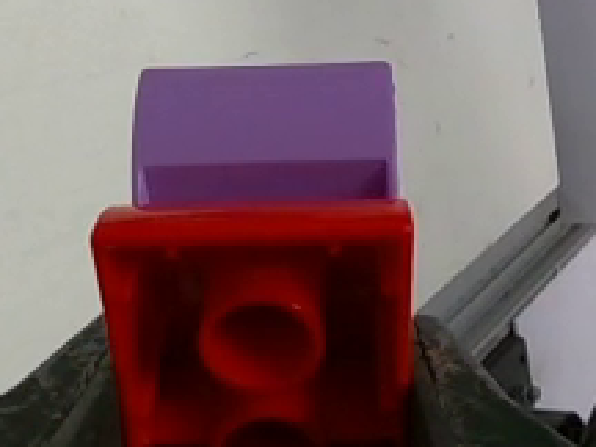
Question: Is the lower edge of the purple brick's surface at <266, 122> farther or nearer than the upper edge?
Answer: Nearer

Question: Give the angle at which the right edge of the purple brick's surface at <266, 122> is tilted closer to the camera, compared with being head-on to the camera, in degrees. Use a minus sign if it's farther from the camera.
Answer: 3

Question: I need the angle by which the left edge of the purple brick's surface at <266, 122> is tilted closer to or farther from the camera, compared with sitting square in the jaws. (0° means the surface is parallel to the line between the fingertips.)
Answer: 0 degrees

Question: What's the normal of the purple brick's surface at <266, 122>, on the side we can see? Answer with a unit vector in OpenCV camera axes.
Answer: [-0.03, -0.45, -0.89]

